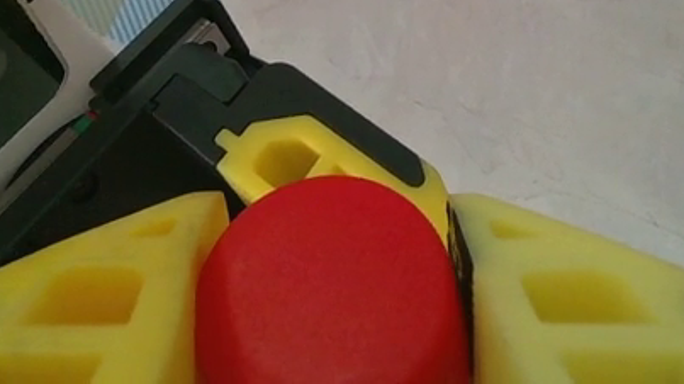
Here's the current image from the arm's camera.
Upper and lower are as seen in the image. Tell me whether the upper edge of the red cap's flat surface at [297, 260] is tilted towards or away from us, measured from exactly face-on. away
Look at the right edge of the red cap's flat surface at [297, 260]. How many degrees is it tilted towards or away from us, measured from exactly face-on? towards by 10°
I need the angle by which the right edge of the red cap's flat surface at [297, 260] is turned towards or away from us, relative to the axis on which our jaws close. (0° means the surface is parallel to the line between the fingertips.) towards by 6°
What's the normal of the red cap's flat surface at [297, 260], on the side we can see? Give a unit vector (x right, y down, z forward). x=-0.10, y=-0.57, z=-0.81
